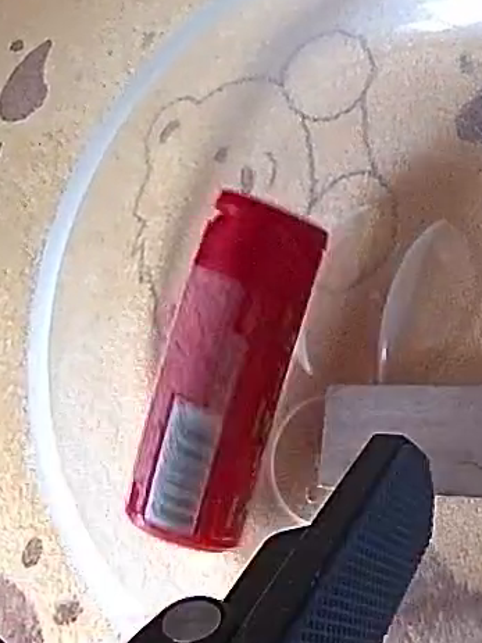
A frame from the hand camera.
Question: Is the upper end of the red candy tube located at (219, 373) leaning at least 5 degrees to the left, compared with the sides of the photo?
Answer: no

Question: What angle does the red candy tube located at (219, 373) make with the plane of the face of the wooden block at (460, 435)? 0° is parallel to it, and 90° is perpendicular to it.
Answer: 8 degrees

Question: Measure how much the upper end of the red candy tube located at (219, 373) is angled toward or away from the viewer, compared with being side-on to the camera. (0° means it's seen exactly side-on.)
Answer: toward by 8 degrees

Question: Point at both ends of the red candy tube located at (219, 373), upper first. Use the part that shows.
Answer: (273, 206) and (178, 544)

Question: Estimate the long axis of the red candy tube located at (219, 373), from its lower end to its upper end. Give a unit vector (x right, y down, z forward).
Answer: x=0.32, y=-0.95, z=-0.06

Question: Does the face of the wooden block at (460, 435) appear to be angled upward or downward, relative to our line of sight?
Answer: up

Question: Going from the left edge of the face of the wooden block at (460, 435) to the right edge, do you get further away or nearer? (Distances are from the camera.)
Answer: nearer

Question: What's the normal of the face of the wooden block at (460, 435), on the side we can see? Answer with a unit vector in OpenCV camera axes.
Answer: x=-0.57, y=-0.29, z=-0.77

